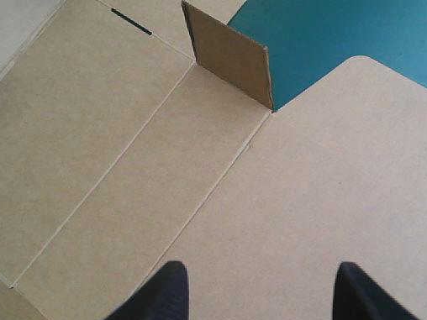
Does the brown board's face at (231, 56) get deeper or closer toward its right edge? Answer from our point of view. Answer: Closer.
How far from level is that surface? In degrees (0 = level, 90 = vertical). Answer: 83°.
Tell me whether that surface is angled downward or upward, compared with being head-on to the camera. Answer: Downward.
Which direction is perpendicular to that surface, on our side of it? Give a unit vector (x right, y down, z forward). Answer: x=-0.61, y=0.75, z=-0.24
